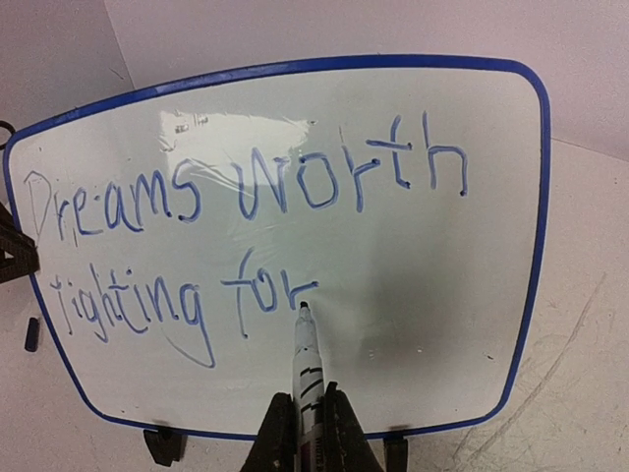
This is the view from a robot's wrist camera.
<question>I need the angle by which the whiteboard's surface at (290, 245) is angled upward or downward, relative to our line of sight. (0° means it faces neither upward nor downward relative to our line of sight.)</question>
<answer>Down by 19 deg.</answer>
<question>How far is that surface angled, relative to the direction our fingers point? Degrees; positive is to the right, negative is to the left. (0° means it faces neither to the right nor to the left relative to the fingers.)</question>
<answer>-4</answer>
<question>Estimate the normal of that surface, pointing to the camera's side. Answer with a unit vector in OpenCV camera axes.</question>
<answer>x=-0.05, y=0.30, z=-0.95</answer>
